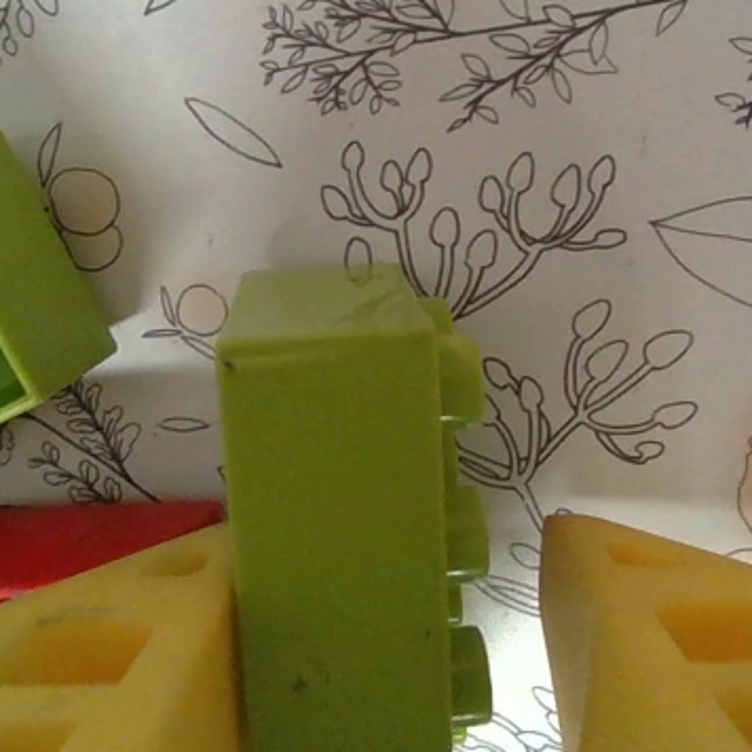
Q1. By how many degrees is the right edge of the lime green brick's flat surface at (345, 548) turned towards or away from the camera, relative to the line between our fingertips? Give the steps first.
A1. Normal (right, down, forward): x=-0.02, y=0.31, z=-0.95
Line between the fingertips: x=1.00, y=-0.02, z=-0.03
Result: 0°.

